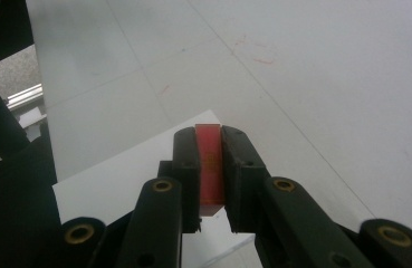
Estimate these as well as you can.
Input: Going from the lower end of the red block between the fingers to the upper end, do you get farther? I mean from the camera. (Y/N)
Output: Y
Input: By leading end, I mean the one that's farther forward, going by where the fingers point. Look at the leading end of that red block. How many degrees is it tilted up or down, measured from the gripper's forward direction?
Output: 42 degrees up.
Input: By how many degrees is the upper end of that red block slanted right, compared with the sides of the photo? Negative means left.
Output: -3
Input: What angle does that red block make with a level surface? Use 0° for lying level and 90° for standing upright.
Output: 1 degree.
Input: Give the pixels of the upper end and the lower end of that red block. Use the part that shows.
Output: (209, 124) and (213, 216)
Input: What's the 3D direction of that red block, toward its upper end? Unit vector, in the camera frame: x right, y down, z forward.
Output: (-0.03, -0.86, 0.51)
